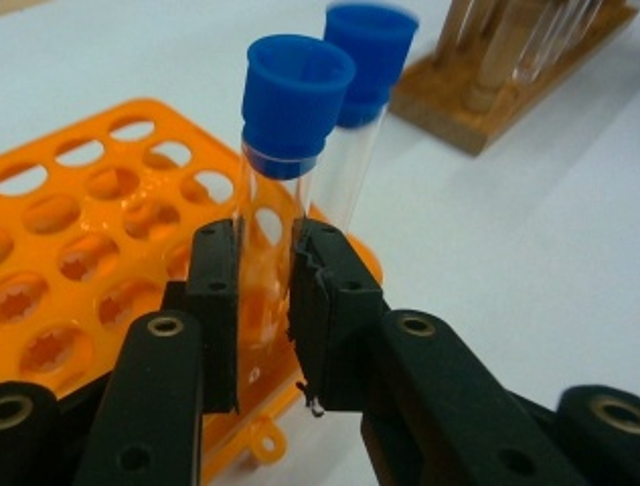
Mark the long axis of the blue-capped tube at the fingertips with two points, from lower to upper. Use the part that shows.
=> (x=254, y=349) and (x=300, y=35)
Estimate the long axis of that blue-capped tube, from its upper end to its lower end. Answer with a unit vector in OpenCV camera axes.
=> x=-0.18, y=0.68, z=0.71
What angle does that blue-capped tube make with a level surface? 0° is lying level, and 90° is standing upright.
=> 87°
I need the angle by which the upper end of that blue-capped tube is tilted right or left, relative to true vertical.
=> 0°
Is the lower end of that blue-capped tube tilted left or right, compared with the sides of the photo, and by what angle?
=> 8° left
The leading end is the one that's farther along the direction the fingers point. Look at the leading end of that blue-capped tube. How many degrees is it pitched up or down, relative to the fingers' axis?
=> 60° down
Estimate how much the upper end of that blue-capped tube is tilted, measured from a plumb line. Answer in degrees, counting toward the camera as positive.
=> -3
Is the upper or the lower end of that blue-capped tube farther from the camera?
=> The lower end
